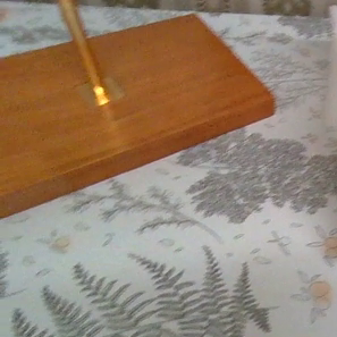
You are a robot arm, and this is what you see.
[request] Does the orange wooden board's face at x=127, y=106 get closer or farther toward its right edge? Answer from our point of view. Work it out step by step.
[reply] Normal (right, down, forward): (-0.14, -0.67, -0.73)
Result: Closer
